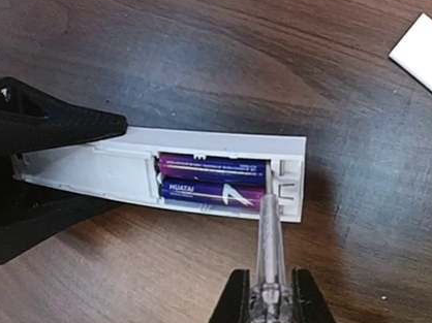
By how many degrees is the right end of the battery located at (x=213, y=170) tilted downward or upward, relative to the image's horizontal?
down by 5 degrees
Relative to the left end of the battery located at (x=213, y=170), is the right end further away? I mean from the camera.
no
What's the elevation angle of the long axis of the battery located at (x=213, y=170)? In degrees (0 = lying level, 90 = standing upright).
5 degrees
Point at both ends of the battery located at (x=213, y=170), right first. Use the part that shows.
(x=268, y=174) and (x=158, y=164)
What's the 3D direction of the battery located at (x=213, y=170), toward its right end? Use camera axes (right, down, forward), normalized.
(0.96, 0.07, -0.26)
